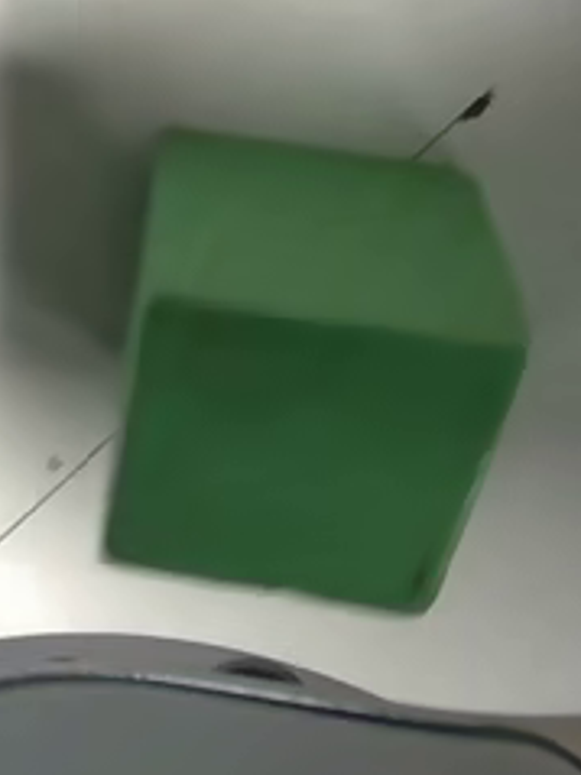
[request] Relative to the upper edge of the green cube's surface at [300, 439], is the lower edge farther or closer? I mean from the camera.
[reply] farther
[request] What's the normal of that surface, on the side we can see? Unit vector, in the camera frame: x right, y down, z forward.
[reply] [0.02, 0.59, -0.81]
